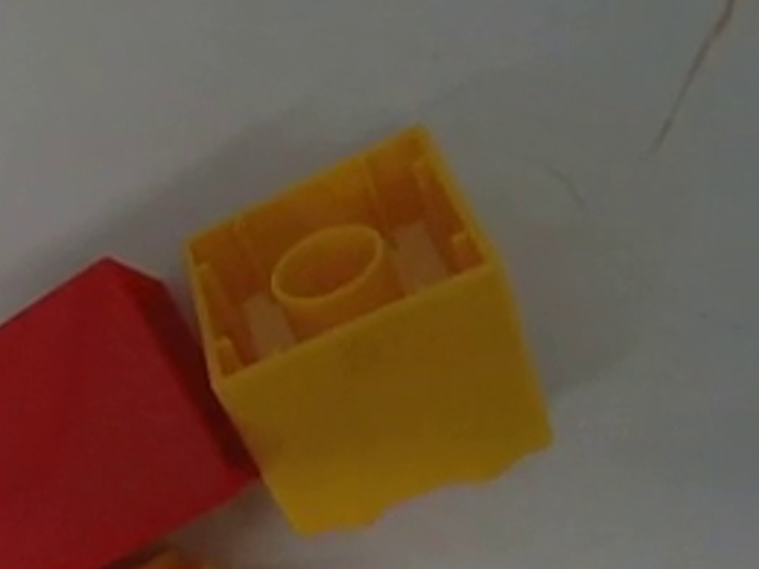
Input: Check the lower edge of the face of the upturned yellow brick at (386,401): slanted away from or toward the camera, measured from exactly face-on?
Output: Away from the camera.
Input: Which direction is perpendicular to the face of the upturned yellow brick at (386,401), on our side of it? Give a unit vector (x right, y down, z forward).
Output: x=0.25, y=0.53, z=-0.81
